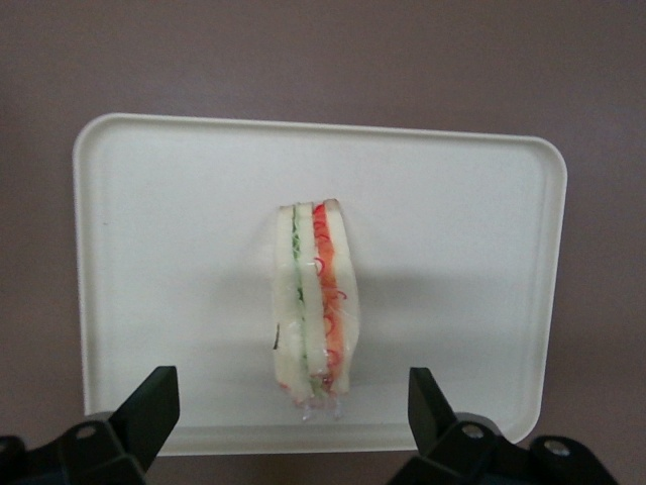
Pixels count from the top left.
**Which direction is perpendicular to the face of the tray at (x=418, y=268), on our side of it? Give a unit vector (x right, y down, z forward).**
x=0.09, y=0.12, z=-0.99

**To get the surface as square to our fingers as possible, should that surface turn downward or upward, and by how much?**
turn it 2° down

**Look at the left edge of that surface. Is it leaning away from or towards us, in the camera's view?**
towards

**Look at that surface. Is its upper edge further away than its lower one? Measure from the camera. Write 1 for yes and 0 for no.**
0

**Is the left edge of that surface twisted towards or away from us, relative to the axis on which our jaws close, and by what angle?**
5° towards

